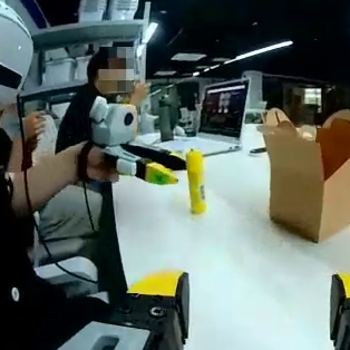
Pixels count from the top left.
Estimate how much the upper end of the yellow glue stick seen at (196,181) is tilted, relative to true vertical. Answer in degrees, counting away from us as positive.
2
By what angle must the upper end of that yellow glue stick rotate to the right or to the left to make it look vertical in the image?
Turn it right by 4°
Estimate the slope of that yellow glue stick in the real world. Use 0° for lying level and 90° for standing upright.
88°
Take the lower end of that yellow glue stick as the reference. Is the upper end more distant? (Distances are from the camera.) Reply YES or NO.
NO
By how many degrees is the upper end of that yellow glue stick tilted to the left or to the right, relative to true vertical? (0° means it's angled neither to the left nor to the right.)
Right by 1°
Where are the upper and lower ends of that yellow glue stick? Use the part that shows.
(194,149) and (199,213)
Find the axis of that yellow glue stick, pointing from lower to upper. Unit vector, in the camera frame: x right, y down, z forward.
[-0.09, -0.97, -0.24]
